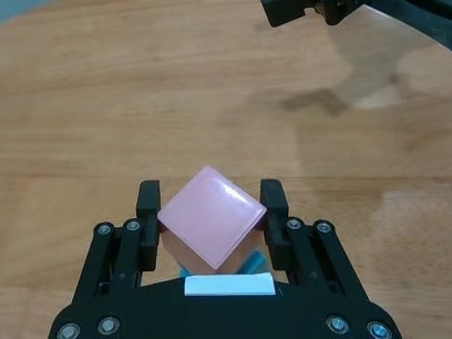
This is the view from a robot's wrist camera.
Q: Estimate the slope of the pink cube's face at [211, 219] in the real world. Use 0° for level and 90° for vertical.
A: 10°
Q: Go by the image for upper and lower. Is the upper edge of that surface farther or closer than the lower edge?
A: farther
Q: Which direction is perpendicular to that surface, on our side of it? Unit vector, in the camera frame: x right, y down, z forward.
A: (0.01, -0.51, -0.86)
